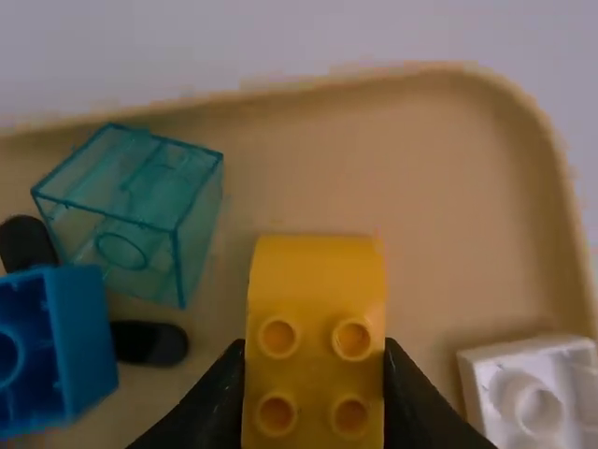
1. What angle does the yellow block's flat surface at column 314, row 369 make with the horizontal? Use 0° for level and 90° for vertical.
6 degrees
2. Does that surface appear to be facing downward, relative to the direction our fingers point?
no
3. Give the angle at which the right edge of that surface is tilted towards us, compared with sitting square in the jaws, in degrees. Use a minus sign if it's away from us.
2
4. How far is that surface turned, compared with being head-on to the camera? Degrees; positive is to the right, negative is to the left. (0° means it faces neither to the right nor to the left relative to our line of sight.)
-1
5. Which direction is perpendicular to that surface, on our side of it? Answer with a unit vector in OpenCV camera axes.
(-0.06, -0.20, -0.98)
